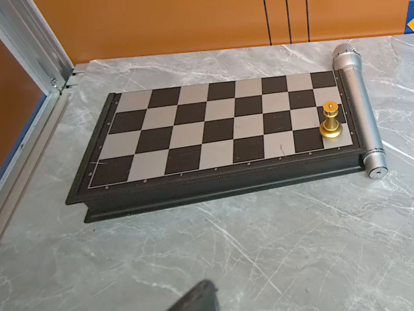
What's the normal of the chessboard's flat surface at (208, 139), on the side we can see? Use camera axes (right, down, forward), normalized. x=-0.27, y=-0.62, z=-0.74
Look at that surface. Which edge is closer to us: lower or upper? lower
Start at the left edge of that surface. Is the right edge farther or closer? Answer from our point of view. closer
